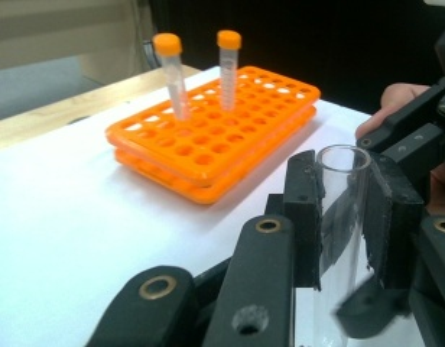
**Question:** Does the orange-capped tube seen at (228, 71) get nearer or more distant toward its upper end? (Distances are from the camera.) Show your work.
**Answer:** Ends: upper (229, 30); lower (227, 110)
Axis, lower to upper (right, down, forward): x=0.01, y=-0.73, z=-0.68
Result: nearer

